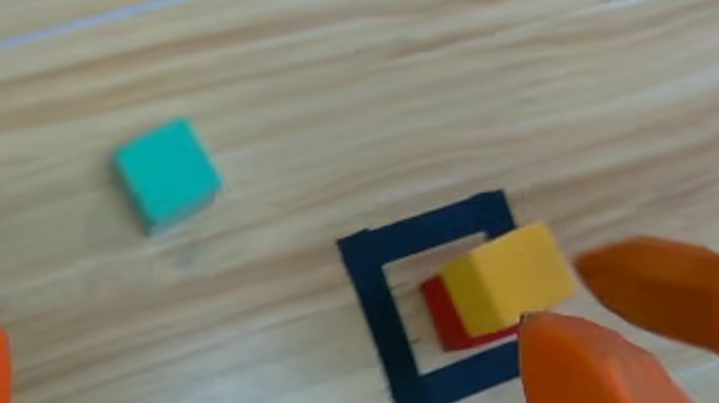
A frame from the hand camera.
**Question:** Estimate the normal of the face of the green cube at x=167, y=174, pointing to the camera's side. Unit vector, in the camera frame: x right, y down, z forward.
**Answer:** [0.28, -0.24, -0.93]

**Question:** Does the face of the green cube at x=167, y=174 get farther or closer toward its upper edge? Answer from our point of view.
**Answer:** Farther.

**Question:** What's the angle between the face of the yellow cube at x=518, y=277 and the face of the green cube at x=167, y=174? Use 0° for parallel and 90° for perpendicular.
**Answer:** 1 degree.

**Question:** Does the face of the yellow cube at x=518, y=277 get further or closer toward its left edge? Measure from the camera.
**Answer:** Closer.

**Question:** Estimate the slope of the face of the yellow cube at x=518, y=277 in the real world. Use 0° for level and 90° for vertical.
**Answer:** 1 degree.

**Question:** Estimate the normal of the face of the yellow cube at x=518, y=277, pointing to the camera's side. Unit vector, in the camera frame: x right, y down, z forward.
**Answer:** [0.27, -0.23, -0.93]

